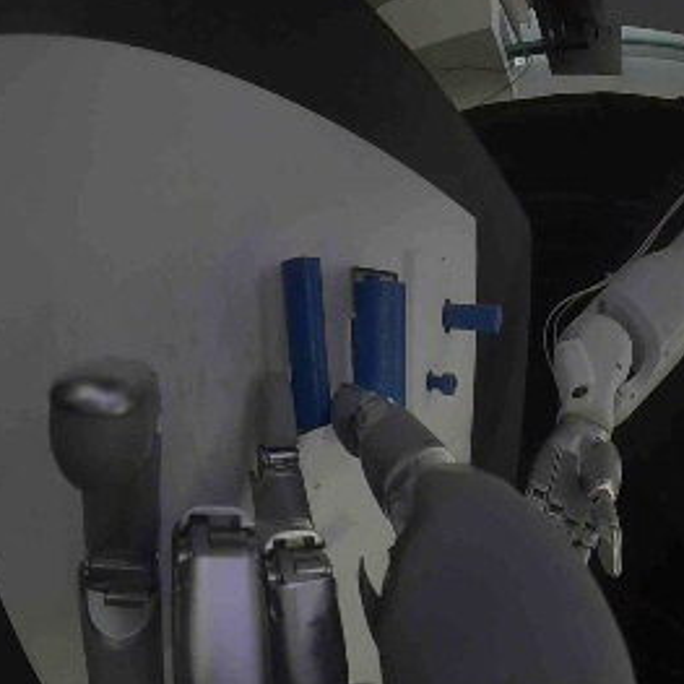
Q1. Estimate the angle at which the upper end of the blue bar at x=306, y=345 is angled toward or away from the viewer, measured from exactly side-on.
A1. Toward the viewer by 8 deg.

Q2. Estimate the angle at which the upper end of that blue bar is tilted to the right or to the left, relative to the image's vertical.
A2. To the left by 5 deg.

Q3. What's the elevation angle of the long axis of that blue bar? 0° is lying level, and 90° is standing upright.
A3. 2 deg.

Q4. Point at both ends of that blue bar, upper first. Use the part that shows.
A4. x=300, y=257 and x=314, y=430

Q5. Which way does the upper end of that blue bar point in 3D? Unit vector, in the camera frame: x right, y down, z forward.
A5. x=-0.07, y=-0.99, z=-0.13

